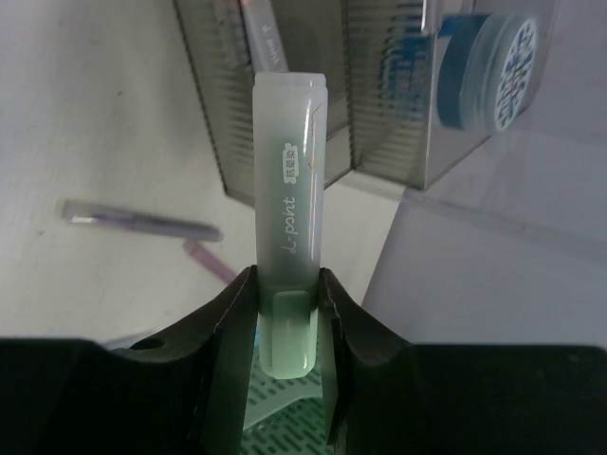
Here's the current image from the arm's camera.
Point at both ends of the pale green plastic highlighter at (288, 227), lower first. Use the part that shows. (288, 378) and (288, 73)
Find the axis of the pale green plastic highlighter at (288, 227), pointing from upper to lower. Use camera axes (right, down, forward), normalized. [-0.01, 0.96, 0.29]
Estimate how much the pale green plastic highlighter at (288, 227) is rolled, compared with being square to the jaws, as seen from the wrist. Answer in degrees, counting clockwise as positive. 0
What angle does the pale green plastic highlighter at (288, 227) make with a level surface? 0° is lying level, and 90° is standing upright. 7°
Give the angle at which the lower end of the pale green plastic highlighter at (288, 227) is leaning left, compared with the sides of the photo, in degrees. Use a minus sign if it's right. 0
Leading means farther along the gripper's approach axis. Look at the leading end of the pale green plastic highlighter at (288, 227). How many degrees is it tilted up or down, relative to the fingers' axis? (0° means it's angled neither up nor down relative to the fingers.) up by 57°
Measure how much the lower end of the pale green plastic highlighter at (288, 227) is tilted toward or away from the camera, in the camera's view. away from the camera by 20°
